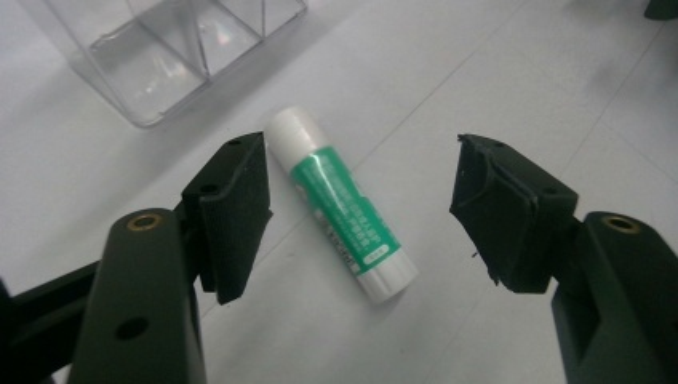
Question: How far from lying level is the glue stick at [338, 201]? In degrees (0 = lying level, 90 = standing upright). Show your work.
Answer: Ends: upper [279, 112]; lower [398, 291]
Axis, lower to upper (right, down, forward): (-0.54, -0.82, 0.20)
Up: (0.19, -0.34, -0.92)
Result: 1°.

